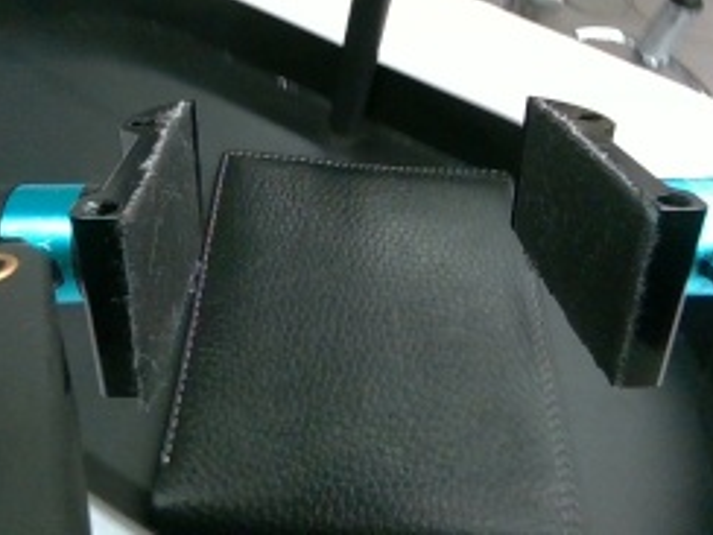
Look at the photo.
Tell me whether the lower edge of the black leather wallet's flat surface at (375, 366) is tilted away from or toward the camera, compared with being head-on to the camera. Toward
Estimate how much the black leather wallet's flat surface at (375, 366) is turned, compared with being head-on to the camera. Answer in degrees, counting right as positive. 11
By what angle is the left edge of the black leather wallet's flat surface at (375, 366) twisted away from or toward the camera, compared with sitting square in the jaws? 4° toward
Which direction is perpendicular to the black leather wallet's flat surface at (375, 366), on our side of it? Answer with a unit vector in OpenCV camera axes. [0.14, -0.58, -0.81]
